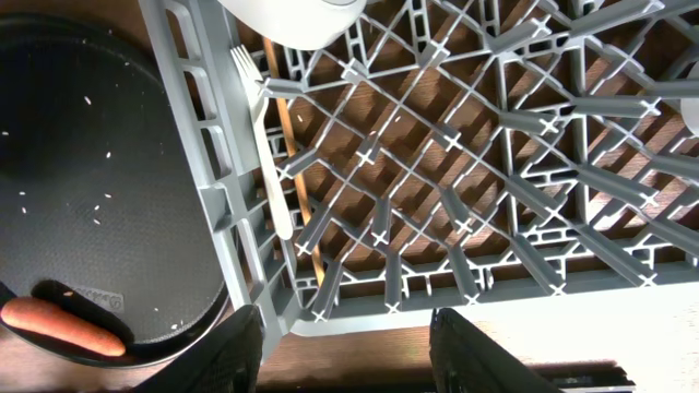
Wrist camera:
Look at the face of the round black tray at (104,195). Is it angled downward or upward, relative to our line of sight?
down
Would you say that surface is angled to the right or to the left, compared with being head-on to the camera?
left
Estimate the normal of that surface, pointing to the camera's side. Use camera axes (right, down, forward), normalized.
(-0.13, 0.28, -0.95)
